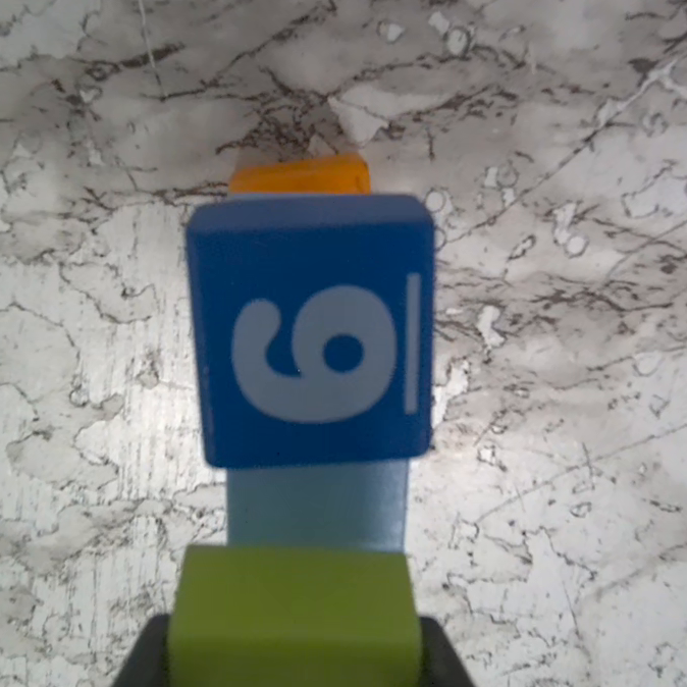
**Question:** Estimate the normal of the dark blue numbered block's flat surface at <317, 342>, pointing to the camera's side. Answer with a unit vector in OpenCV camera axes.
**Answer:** x=0.09, y=0.39, z=-0.92

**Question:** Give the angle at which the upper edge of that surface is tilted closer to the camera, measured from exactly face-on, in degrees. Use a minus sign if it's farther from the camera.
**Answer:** 23

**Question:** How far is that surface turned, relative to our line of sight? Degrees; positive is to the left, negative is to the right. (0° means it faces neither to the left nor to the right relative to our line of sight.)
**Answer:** -3

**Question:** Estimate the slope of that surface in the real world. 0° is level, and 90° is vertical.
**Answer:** 1 deg

